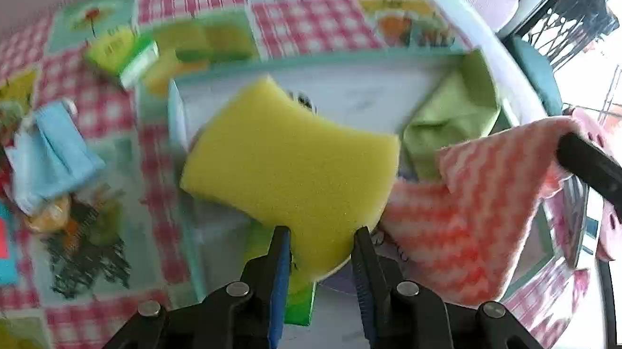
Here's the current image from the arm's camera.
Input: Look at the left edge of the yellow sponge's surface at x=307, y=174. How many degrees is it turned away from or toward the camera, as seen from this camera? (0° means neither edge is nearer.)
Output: Away by 6 degrees.
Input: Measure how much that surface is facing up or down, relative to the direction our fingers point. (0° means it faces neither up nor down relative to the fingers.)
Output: Up by 34 degrees.
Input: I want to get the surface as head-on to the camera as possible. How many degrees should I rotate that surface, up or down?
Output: Turn it down by 16 degrees.
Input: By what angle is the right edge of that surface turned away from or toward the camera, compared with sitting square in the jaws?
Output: Toward by 5 degrees.
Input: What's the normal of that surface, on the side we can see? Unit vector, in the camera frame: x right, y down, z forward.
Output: [-0.09, -0.28, -0.96]
